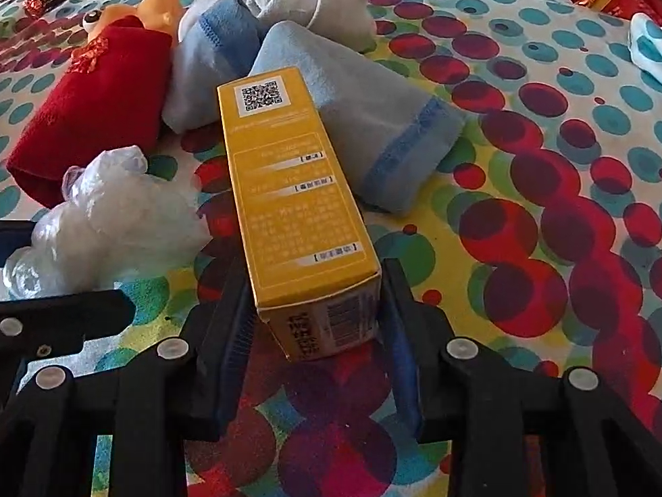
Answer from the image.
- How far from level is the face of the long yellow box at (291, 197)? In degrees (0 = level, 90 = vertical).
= 2 deg
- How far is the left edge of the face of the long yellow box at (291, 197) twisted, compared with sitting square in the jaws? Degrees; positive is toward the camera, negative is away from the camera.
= -6
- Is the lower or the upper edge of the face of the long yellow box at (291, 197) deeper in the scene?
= The upper edge
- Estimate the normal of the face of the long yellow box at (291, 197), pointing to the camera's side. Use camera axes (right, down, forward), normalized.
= (-0.07, -0.49, -0.87)
